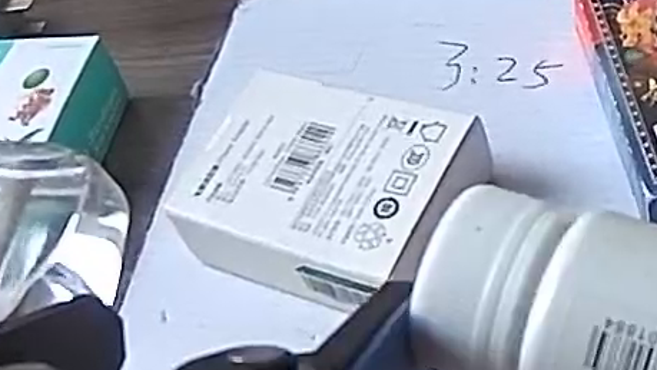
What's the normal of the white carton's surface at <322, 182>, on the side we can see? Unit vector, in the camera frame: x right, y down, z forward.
x=-0.30, y=-0.61, z=-0.73
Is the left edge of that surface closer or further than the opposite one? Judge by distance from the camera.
further
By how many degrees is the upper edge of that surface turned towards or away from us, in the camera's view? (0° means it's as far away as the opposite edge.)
40° away from us
